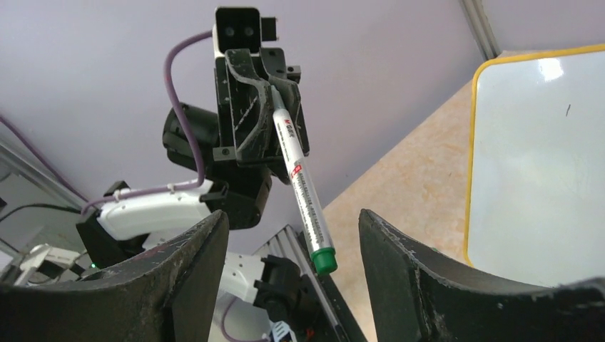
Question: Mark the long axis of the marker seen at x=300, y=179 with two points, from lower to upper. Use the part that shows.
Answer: x=329, y=273 and x=272, y=86

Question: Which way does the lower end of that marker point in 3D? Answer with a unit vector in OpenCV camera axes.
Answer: x=0.23, y=0.74, z=-0.63

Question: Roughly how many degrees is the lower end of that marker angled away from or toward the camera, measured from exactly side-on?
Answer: toward the camera by 42°

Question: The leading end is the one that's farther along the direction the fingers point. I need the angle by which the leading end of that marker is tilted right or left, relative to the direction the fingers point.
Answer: left by 13°

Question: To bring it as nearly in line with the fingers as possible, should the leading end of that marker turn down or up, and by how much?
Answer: 0°

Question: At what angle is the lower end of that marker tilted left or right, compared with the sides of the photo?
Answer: right by 17°

